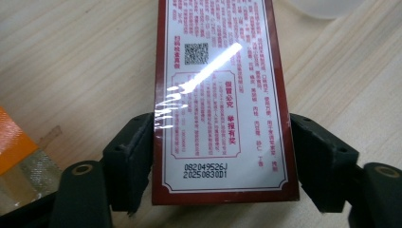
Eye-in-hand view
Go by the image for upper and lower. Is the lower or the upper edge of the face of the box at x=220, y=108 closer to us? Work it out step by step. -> Normal (right, down, forward): [-0.02, -0.23, -0.97]
Result: the lower edge
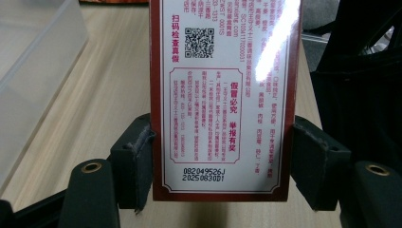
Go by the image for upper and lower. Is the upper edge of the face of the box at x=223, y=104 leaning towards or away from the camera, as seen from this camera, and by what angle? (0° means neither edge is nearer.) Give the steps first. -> Normal (right, down, forward): [0.00, 0.12, -0.99]
Result: 4 degrees towards the camera
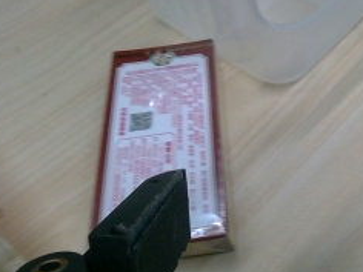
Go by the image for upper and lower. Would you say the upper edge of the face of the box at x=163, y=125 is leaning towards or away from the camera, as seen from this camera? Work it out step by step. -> Normal (right, down, forward): [-0.29, -0.53, -0.80]
Result: away from the camera
